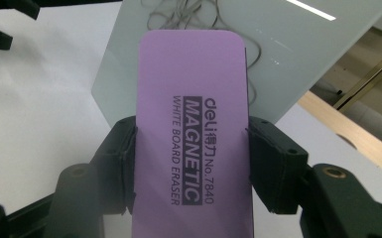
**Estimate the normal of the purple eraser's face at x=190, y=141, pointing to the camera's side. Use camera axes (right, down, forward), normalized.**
(0.04, -0.10, -0.99)

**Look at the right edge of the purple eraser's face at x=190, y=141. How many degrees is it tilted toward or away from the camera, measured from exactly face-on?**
Away from the camera by 2 degrees.

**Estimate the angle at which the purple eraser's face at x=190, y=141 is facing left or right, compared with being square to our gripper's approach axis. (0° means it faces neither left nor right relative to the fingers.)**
Left by 4 degrees.

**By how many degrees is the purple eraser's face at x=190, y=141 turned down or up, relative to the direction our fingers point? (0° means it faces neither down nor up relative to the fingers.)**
Up by 24 degrees.

